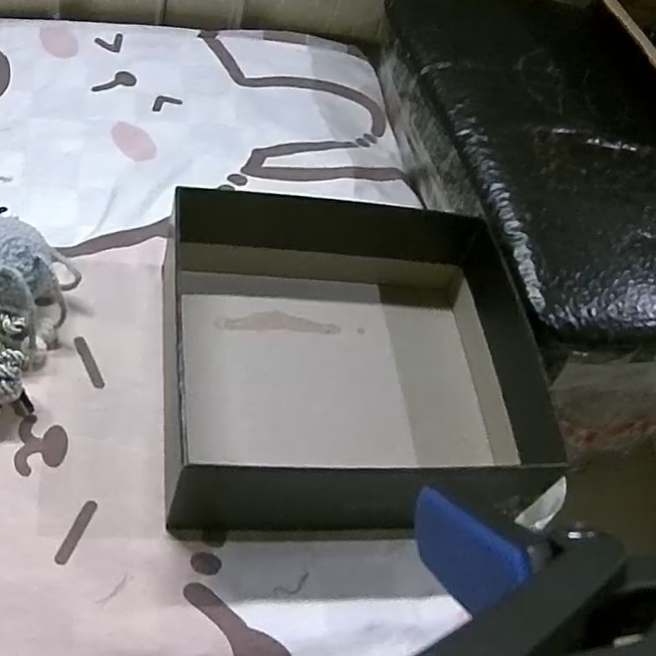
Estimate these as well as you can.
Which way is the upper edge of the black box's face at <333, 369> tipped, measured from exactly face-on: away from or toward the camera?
Away from the camera

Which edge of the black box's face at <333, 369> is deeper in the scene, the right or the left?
The right edge

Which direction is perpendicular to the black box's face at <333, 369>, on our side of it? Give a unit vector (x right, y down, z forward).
[0.26, -0.58, -0.77]

